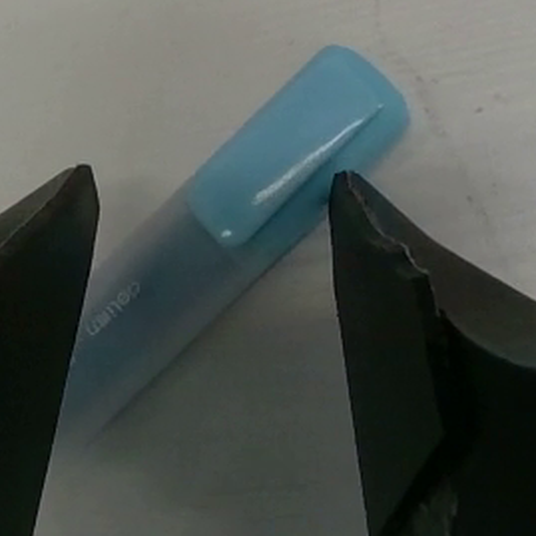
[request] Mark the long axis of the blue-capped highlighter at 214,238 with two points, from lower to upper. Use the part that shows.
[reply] 46,427 and 370,64
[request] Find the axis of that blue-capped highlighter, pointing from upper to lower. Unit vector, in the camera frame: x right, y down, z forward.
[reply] [-0.67, 0.73, 0.17]
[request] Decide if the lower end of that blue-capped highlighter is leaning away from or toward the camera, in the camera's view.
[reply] Away.
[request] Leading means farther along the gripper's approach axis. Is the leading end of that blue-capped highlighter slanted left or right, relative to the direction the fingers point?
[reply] Right.
